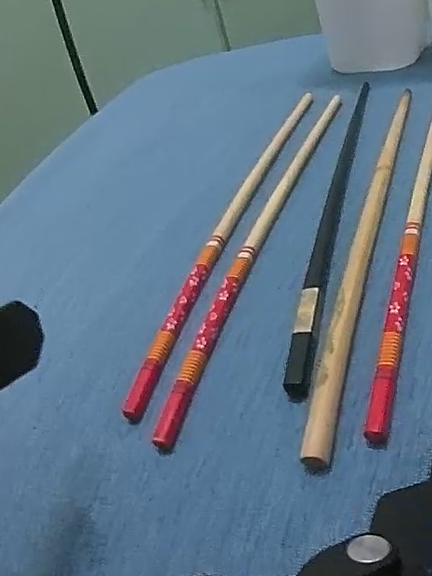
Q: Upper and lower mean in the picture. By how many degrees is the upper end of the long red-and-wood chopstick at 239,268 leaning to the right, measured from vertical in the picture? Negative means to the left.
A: 27
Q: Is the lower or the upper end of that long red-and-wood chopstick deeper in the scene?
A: upper
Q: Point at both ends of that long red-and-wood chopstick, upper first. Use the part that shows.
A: 339,96 and 160,449
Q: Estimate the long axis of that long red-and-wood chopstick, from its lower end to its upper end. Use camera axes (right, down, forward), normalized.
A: x=0.37, y=-0.68, z=0.64
